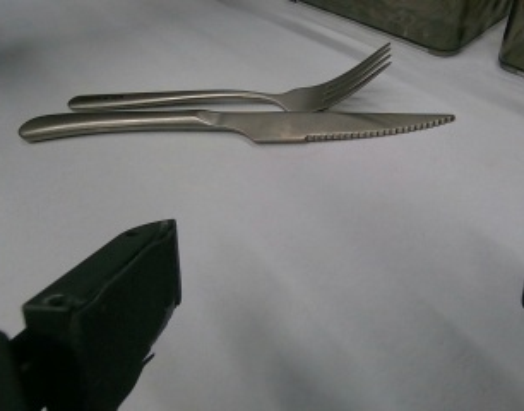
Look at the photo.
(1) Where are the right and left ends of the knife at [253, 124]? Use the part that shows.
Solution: [453, 128] and [17, 120]
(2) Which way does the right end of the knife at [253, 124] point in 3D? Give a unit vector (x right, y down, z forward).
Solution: x=0.95, y=0.05, z=-0.29
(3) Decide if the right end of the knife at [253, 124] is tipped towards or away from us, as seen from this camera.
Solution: Towards us.
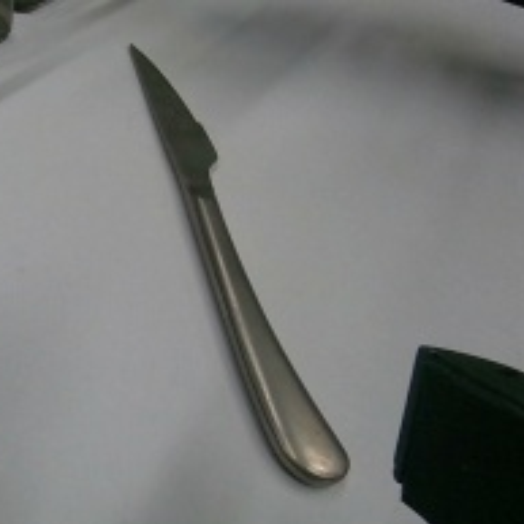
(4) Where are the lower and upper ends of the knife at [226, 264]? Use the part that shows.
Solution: [305, 489] and [146, 39]
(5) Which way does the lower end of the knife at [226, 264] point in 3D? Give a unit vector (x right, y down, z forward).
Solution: x=0.28, y=0.70, z=-0.66
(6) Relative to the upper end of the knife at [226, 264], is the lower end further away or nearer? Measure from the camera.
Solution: Nearer.
